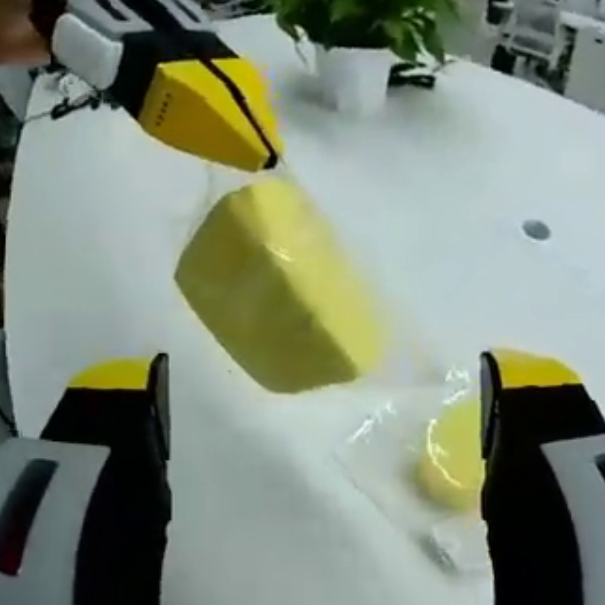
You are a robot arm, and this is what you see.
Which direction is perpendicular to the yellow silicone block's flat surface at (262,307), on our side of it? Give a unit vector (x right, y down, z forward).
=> [-0.51, 0.42, -0.75]
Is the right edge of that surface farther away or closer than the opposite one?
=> closer
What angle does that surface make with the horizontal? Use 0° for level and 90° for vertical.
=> 71 deg
